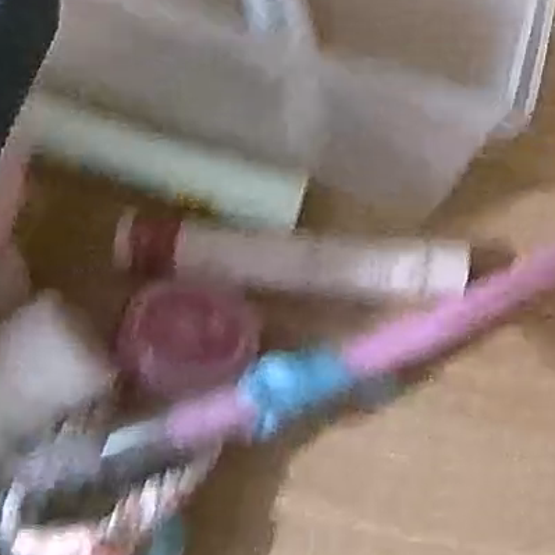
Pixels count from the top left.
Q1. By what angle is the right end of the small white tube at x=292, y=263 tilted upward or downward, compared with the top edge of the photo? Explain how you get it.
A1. Ends: right x=471, y=274; left x=115, y=237
Result: 6° down

